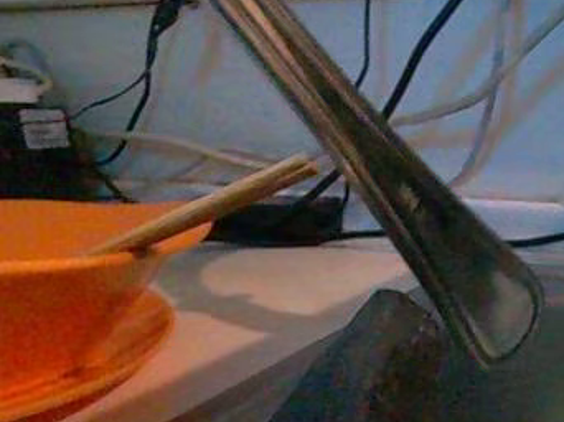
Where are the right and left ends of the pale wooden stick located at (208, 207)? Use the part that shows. (314, 162) and (89, 259)
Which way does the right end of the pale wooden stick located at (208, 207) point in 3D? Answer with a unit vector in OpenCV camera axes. [0.77, -0.35, -0.53]
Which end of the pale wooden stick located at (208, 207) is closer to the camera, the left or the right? right
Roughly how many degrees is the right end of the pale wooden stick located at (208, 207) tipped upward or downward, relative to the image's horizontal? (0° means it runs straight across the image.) 23° up
